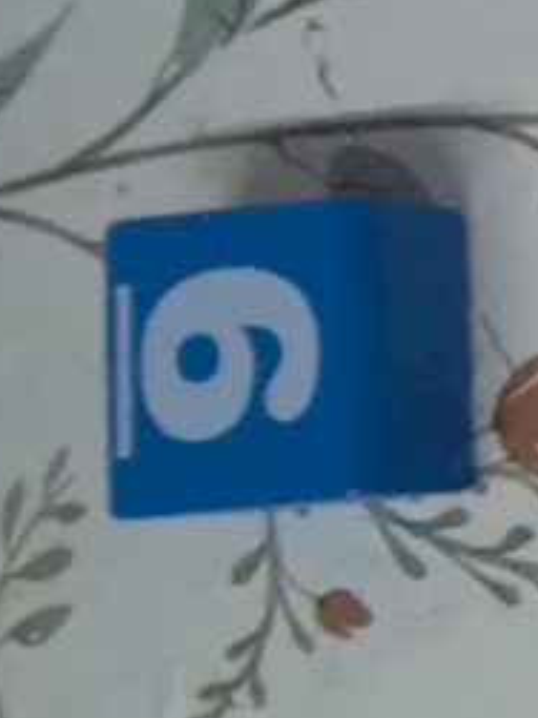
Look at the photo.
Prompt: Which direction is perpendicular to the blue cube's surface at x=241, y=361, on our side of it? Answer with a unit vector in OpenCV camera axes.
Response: (-0.68, -0.03, -0.73)

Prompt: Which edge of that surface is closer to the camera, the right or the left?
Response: right

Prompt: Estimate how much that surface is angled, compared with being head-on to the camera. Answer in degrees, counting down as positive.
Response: -2

